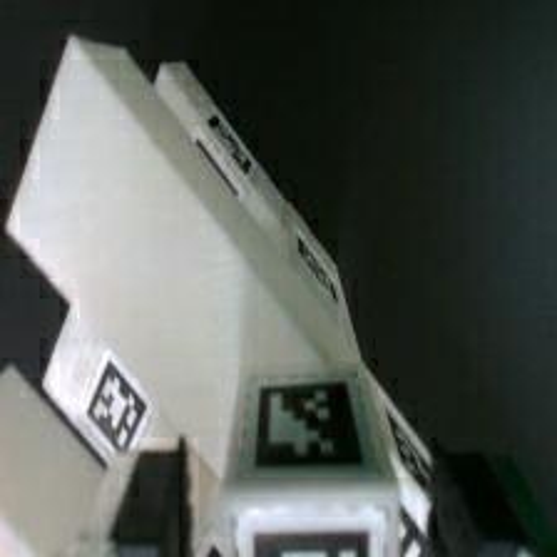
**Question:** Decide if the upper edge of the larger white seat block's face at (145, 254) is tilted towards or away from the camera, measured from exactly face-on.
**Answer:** towards the camera

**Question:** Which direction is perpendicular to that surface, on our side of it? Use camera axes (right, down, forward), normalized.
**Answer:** [-0.04, 0.26, -0.96]

